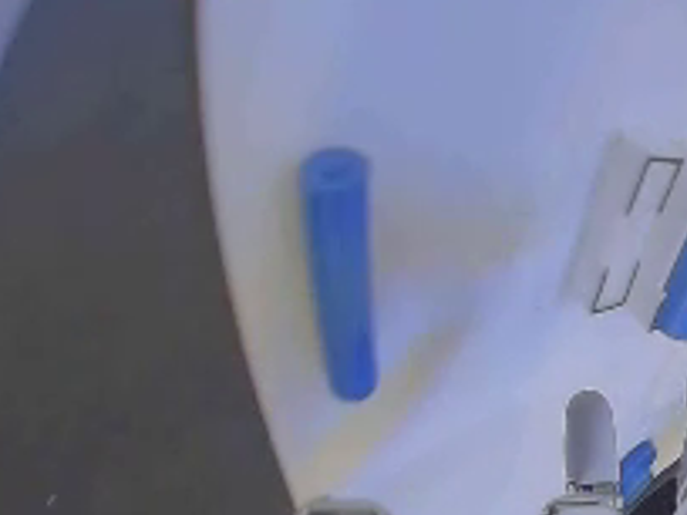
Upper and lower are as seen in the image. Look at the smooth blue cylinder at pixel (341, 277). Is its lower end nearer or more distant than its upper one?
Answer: More distant
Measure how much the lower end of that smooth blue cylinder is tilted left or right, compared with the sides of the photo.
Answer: Right by 5°
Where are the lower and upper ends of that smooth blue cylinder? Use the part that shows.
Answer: (355, 401) and (334, 148)
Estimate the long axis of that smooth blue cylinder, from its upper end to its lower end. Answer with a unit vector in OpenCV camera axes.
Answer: [0.09, 0.81, 0.58]
